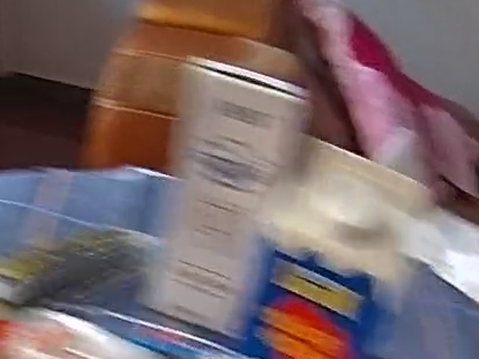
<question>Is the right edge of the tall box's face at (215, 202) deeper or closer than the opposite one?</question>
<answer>closer</answer>
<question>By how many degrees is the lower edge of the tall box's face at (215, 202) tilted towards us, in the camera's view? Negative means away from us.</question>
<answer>-17</answer>
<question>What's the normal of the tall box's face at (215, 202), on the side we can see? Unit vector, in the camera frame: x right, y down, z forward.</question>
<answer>(-0.13, 0.26, -0.96)</answer>
